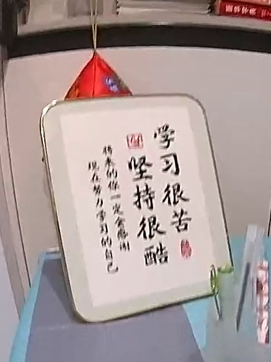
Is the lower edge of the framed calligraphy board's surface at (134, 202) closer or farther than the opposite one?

closer

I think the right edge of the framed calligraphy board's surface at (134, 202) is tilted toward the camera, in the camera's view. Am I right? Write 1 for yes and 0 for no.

0

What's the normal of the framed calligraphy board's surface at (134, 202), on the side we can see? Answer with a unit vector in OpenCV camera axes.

(0.30, -0.21, -0.93)

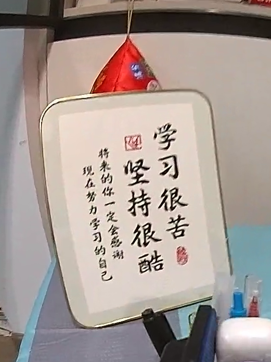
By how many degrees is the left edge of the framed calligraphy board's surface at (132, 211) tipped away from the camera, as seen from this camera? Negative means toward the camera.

-8

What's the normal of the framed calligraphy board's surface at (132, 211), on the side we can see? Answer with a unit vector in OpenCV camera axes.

(0.15, -0.07, -0.99)

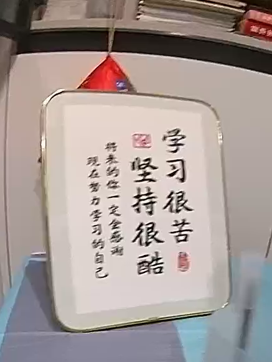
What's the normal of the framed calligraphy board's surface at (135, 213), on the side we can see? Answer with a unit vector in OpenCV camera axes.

(0.34, -0.23, -0.91)

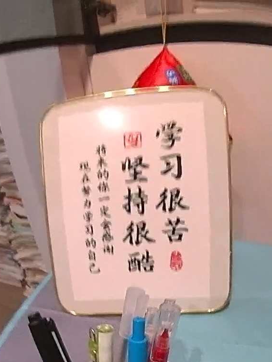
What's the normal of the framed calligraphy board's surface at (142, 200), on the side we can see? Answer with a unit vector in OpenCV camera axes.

(-0.14, -0.08, -0.99)

